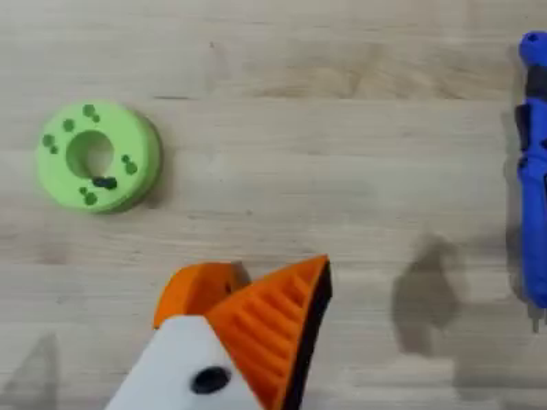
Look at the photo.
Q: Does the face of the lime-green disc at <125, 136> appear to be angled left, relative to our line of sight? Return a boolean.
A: true
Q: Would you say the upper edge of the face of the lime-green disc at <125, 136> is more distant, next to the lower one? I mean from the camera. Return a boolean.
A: true
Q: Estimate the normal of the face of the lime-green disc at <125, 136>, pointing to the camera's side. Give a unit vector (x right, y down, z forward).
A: x=-0.34, y=-0.13, z=-0.93
